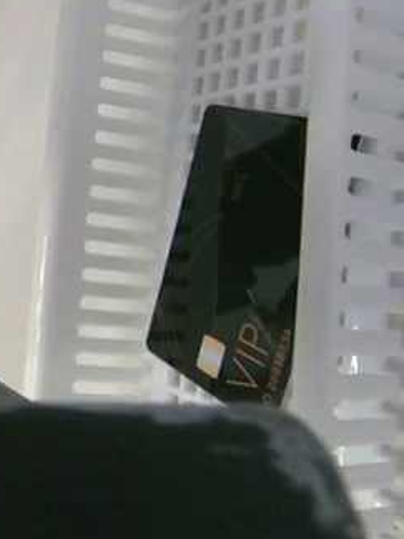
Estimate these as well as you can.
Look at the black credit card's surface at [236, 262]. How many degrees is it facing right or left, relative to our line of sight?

44 degrees left

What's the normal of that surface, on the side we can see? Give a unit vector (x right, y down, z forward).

x=-0.72, y=-0.07, z=-0.69

